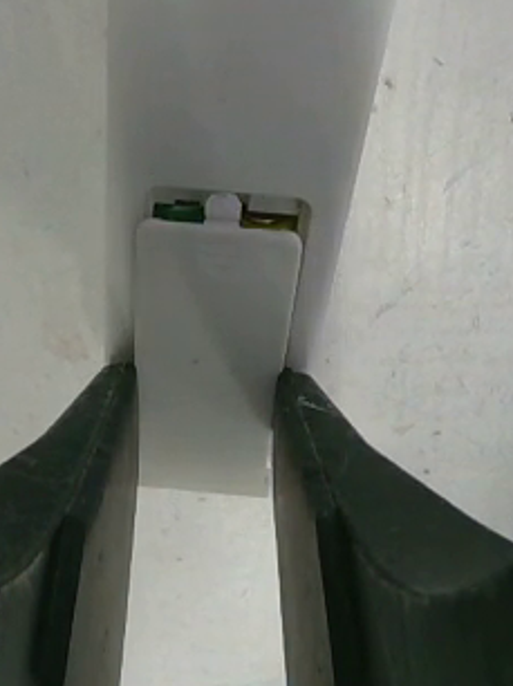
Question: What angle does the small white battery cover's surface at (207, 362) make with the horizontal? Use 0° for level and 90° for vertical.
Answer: 1°

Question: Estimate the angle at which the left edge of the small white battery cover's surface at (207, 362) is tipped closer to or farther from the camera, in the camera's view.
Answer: farther from the camera by 3°

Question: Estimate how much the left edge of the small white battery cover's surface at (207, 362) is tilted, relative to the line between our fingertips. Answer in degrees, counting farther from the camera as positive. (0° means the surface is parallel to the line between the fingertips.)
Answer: 2

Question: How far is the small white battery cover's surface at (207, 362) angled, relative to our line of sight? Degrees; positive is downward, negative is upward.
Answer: 45

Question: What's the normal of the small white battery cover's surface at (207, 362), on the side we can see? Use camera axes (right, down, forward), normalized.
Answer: (0.00, 0.69, -0.72)

